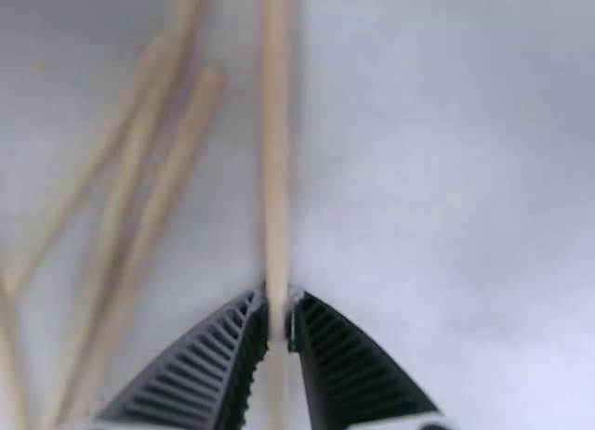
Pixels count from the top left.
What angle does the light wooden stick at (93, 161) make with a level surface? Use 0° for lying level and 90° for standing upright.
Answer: 1°
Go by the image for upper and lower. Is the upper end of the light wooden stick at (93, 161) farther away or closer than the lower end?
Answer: closer
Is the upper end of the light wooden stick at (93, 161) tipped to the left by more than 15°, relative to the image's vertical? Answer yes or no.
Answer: no
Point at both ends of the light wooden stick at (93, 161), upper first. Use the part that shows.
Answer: (170, 35) and (11, 297)
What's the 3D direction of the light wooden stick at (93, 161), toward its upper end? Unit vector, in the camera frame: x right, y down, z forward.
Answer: (0.62, -0.74, -0.28)
